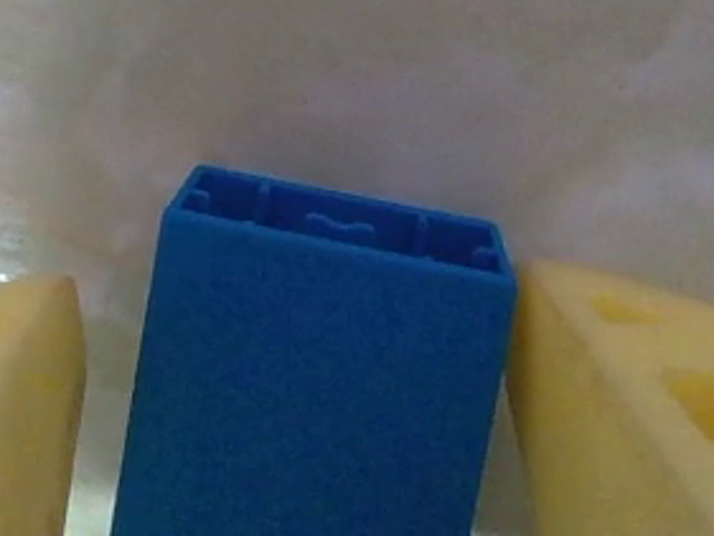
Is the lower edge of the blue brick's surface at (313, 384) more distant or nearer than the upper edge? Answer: more distant
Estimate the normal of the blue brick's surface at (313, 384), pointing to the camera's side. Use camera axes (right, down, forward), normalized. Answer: x=0.00, y=0.34, z=-0.94
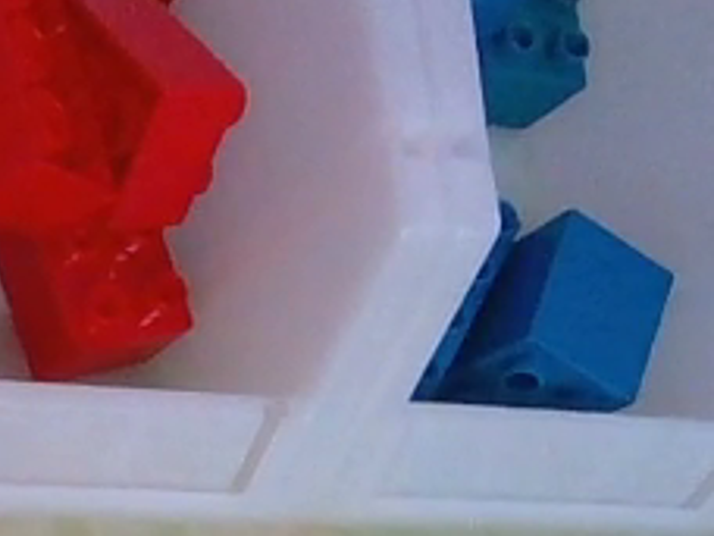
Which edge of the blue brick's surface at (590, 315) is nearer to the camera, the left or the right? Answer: left
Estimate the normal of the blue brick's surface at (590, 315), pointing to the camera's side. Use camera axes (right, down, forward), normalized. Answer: x=0.62, y=-0.39, z=-0.68
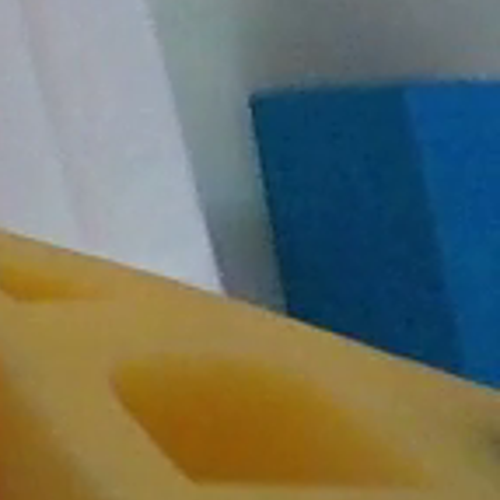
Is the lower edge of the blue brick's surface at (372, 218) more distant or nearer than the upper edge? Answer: more distant
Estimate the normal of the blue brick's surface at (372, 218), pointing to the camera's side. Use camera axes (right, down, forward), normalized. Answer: x=-0.83, y=0.12, z=-0.54
